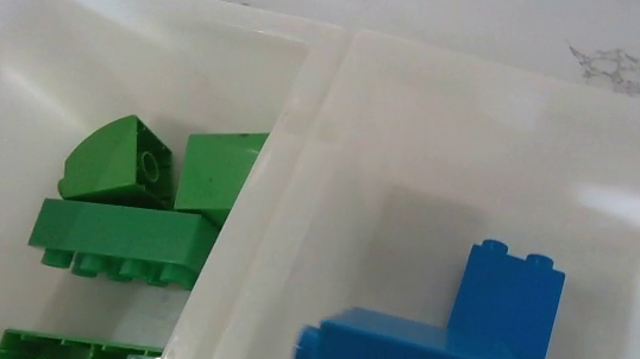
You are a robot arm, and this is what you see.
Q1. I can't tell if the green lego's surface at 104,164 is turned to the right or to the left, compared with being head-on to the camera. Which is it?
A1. Left

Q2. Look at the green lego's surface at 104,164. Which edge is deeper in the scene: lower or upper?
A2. Upper

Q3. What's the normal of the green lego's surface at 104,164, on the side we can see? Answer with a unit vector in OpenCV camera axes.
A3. x=-0.20, y=-0.41, z=-0.89

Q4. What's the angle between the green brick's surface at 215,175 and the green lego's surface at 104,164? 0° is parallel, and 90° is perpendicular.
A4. 2°

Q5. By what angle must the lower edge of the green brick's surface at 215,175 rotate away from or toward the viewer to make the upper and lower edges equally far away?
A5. Turn it away from the viewer by 28°

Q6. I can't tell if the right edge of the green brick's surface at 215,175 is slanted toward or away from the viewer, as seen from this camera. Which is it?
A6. Toward

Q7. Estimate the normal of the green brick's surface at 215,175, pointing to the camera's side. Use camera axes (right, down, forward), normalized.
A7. x=-0.22, y=-0.43, z=-0.88

